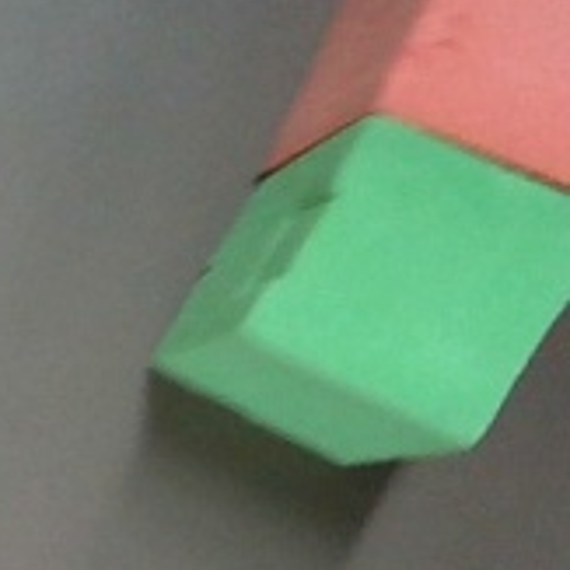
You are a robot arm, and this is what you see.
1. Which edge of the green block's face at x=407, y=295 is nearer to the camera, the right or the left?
left
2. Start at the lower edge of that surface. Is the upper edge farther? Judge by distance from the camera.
yes
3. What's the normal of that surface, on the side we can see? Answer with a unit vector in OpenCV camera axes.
[0.39, -0.16, -0.91]
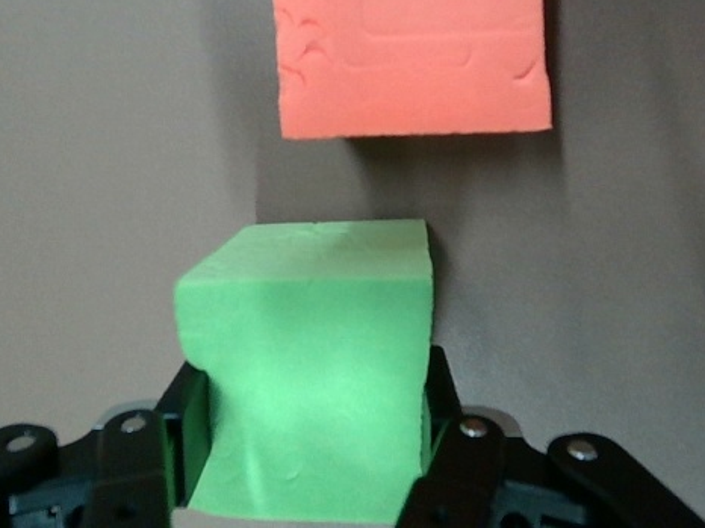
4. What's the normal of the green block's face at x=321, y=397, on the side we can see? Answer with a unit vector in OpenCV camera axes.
[-0.09, 0.27, -0.96]
